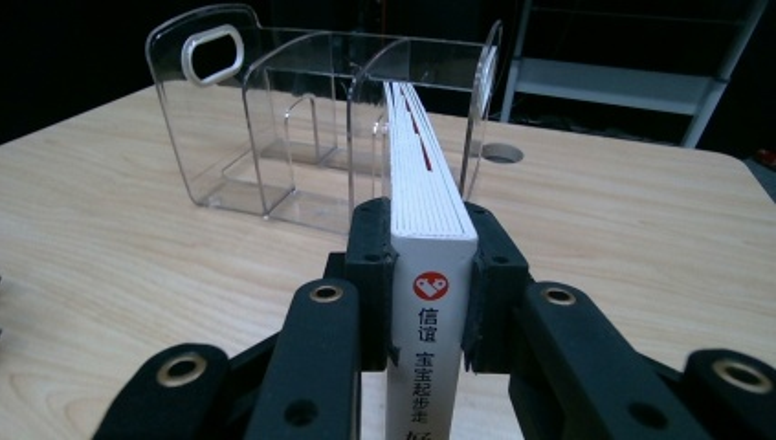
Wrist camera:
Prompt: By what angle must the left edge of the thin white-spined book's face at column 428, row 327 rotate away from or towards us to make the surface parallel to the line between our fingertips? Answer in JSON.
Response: {"turn": "away", "degrees": 1}

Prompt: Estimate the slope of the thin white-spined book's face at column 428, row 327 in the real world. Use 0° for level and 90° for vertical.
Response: 75°.

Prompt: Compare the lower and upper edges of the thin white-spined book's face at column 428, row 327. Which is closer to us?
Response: Upper.

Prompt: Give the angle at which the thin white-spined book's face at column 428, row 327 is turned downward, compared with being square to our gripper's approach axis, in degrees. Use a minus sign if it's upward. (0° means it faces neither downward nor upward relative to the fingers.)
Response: 4

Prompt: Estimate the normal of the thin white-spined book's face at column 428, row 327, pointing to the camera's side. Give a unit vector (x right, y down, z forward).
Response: x=0.03, y=0.38, z=-0.92

